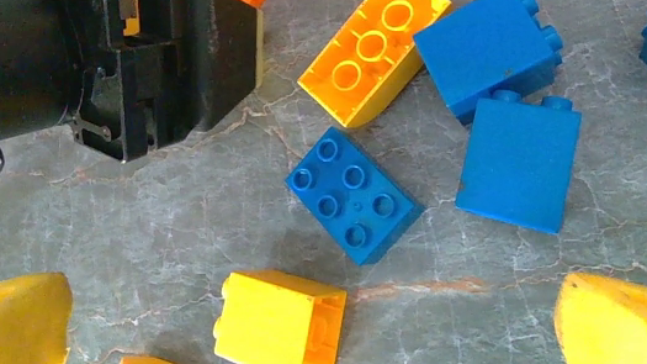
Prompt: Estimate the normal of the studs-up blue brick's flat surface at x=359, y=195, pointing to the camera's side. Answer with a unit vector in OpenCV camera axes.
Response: [-0.41, -0.12, -0.90]

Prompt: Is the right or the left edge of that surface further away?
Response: Left

